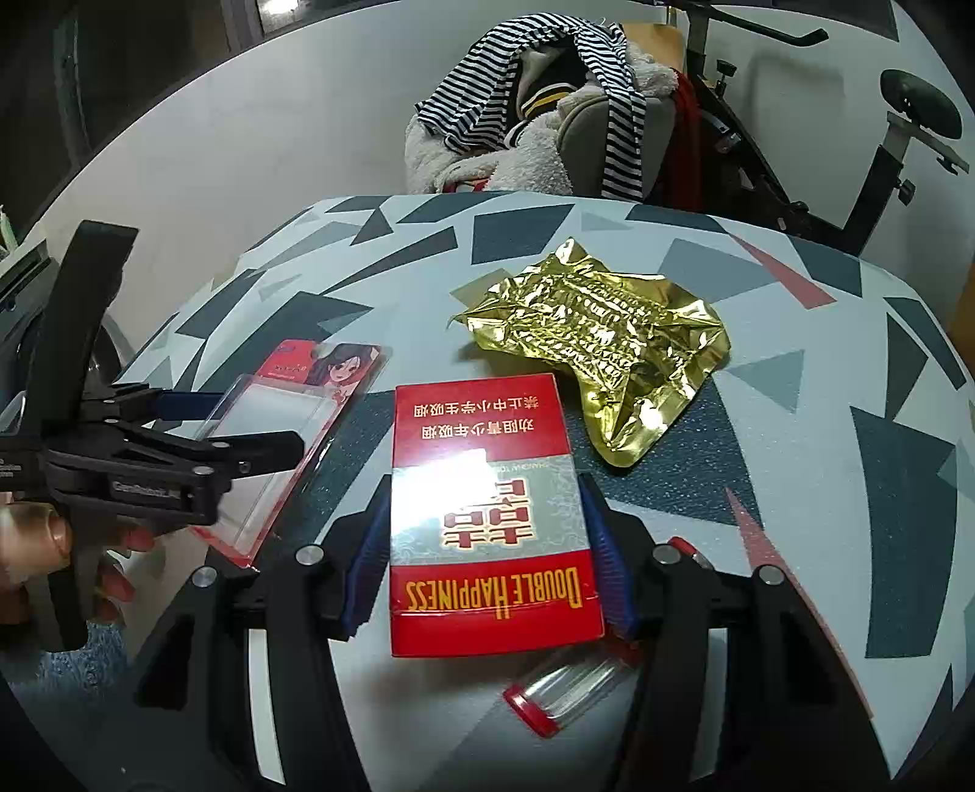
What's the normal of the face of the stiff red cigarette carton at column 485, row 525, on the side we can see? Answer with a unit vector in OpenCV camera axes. x=-0.03, y=-0.60, z=-0.80
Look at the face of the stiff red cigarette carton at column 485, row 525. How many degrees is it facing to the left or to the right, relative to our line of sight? 2° left
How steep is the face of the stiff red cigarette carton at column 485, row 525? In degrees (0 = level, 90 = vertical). 10°
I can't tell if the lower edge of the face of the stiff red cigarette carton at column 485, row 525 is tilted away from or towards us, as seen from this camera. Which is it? towards
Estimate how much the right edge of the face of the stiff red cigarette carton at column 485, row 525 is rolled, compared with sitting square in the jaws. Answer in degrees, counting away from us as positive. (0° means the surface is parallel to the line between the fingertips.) -2
